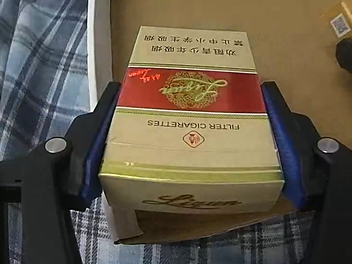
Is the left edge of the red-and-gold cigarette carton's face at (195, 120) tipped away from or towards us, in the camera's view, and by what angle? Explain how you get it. Normal (right, down, forward): [0.04, -0.61, -0.79]
Result: 6 deg towards
